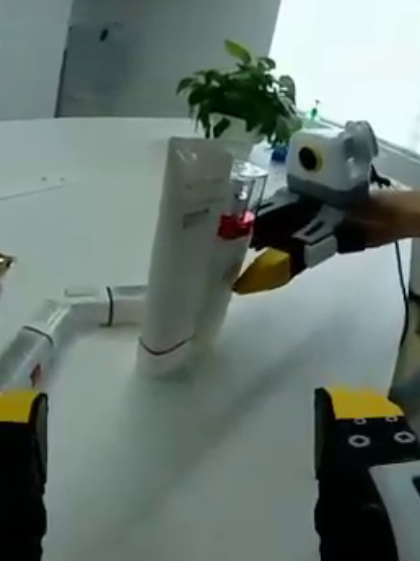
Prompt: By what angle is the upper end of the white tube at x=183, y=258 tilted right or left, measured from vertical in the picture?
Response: 13° right.

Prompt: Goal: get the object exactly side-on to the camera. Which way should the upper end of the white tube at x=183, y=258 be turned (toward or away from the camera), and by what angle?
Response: Turn it 32° away from the camera.

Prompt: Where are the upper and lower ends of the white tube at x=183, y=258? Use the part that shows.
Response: x=210, y=140 and x=157, y=376

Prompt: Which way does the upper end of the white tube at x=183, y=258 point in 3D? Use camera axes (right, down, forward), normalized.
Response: x=0.23, y=-0.83, z=-0.50

